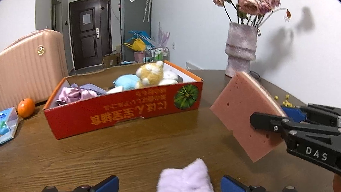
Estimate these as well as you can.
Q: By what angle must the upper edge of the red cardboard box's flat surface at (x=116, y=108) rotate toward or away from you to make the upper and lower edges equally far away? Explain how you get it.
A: Normal (right, down, forward): x=0.39, y=0.44, z=-0.81
Result: Turn it away from me by 30 deg.
